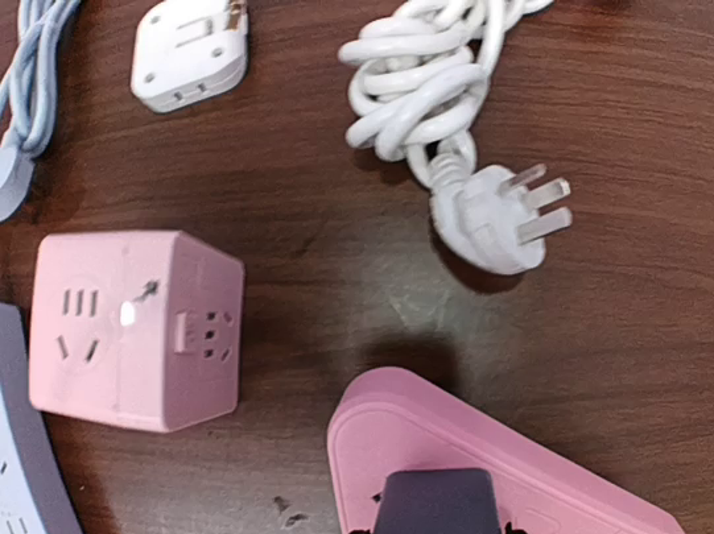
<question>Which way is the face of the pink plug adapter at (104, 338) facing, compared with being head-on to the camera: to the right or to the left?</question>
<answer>left</answer>
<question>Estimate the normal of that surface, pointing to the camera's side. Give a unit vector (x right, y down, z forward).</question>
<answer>(-0.11, -0.18, -0.98)</answer>
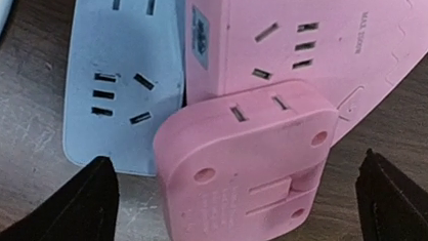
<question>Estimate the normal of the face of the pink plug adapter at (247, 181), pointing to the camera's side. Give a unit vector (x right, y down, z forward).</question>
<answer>(0.35, 0.60, -0.72)</answer>
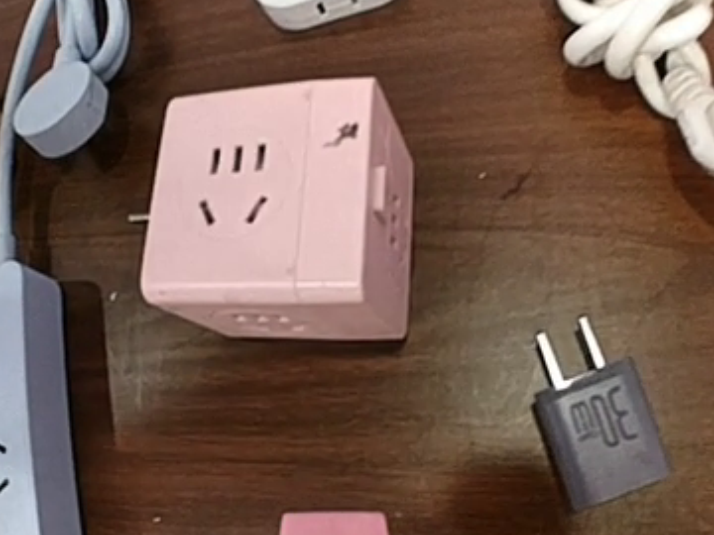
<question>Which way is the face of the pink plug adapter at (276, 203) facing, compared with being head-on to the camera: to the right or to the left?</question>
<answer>left</answer>
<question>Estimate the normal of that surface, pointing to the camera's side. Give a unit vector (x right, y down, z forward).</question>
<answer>(-0.25, -0.26, -0.93)</answer>
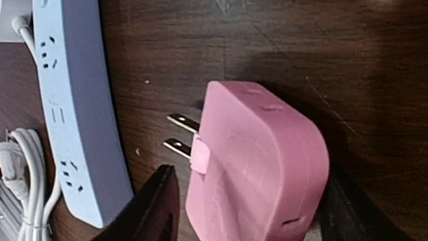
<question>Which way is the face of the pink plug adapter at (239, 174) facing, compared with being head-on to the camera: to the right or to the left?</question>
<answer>left</answer>
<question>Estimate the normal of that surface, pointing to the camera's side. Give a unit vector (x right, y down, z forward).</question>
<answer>(-0.88, 0.02, -0.48)</answer>
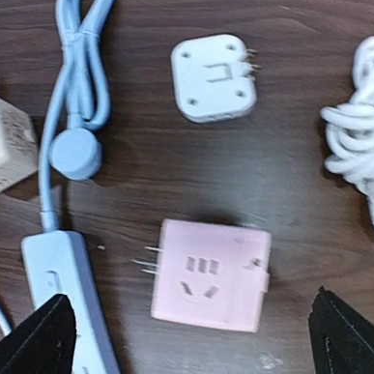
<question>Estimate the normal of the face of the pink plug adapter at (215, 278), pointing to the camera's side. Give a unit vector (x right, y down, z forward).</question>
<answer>(-0.14, -0.10, -0.98)</answer>
